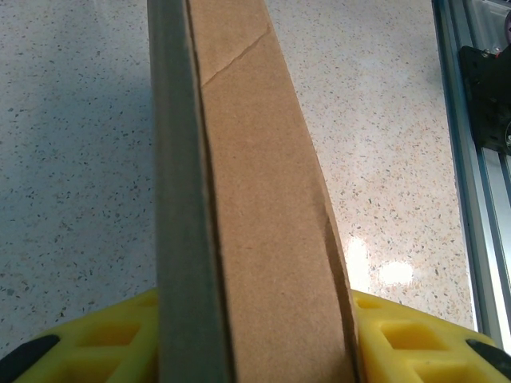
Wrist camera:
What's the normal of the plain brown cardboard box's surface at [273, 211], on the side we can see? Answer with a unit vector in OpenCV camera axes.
x=0.35, y=-0.41, z=-0.84
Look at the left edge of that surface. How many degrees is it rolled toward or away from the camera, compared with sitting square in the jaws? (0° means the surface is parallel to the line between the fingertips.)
21 degrees toward the camera.
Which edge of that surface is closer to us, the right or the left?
The left edge.
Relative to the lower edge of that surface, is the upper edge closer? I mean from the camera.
No.
